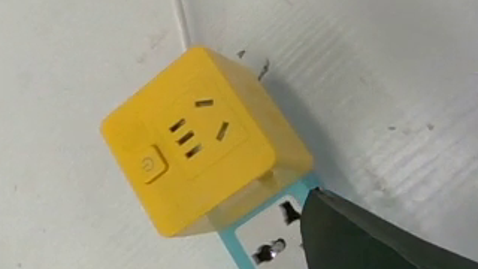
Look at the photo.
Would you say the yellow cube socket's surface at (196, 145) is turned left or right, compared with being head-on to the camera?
left
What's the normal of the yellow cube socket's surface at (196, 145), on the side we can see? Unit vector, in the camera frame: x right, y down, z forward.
[-0.31, -0.10, -0.94]
